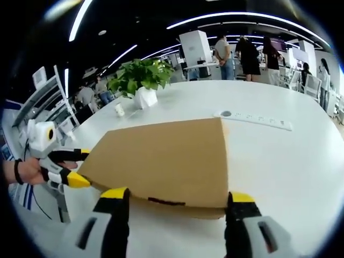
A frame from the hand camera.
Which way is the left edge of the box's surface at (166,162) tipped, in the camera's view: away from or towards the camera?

Away from the camera.

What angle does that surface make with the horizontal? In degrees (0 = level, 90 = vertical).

1°.

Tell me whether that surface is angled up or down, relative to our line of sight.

Up.

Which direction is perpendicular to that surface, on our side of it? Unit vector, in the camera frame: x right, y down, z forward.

x=-0.28, y=-0.80, z=-0.53

